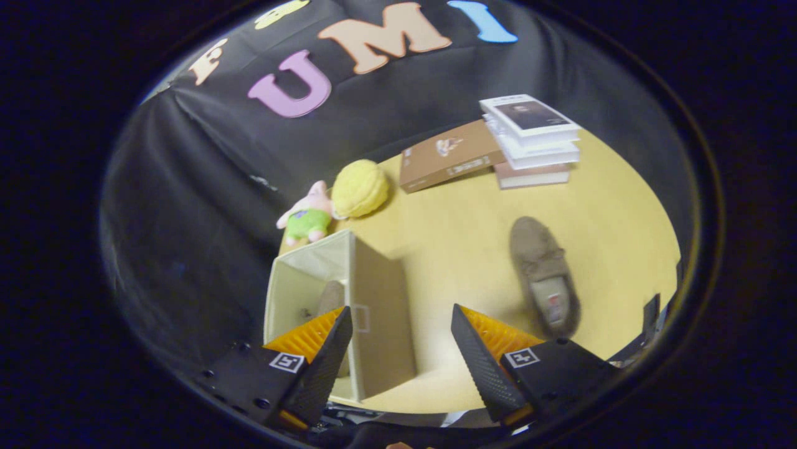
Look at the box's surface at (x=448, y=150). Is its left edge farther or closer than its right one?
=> farther
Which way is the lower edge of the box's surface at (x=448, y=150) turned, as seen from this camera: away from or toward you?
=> toward
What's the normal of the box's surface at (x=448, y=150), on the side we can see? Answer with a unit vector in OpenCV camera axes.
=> x=-0.58, y=-0.49, z=-0.64
